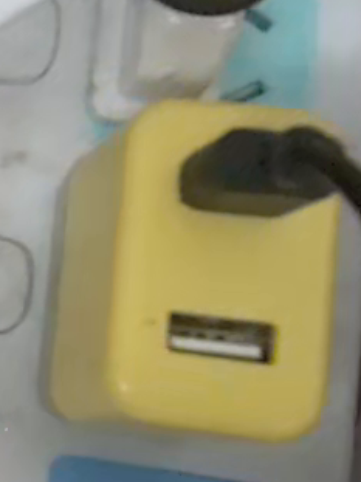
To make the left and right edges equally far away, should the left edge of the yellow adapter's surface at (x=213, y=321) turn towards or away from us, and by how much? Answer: turn it 16 degrees away from us
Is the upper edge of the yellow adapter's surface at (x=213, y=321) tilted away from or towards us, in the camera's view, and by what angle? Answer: 4 degrees away
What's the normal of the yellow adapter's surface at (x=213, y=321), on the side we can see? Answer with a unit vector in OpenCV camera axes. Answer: (0.25, -0.14, -0.96)
